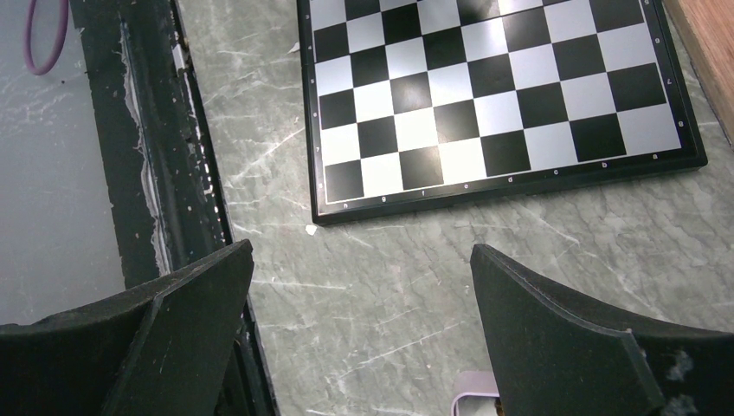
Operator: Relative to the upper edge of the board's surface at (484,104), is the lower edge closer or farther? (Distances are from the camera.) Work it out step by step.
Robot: Normal (right, down, forward): (-0.26, -0.16, -0.95)
Result: closer
